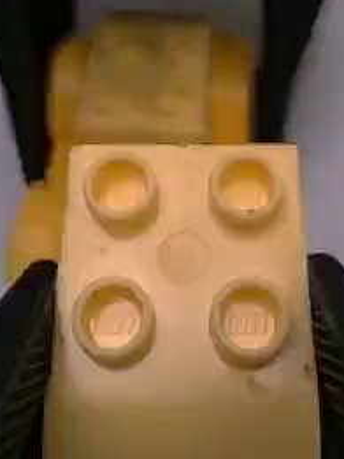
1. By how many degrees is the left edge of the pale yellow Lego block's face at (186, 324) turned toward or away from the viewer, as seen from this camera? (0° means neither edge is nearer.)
1° away from the viewer
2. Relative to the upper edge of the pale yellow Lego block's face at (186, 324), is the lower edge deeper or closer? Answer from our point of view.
closer
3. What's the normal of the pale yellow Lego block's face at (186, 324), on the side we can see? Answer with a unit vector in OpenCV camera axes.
x=-0.03, y=-0.29, z=-0.96
